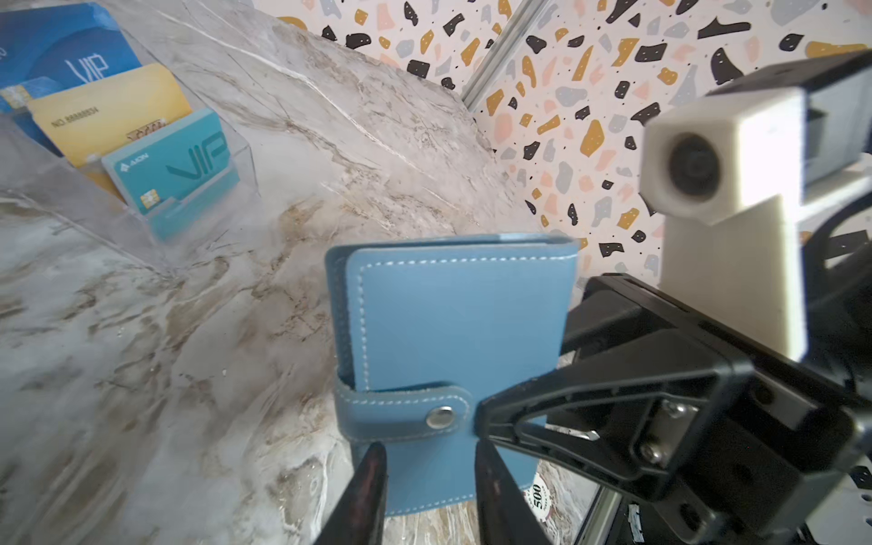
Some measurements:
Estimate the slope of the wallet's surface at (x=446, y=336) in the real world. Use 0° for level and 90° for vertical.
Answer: 59°
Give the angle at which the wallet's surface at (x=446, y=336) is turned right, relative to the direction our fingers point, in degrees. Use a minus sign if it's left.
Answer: 10
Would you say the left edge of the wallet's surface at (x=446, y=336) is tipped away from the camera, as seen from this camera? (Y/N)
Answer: N
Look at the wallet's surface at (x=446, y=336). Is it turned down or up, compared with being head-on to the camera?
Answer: down
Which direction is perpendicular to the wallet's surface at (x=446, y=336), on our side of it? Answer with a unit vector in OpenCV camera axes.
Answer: (0.21, 0.35, -0.91)
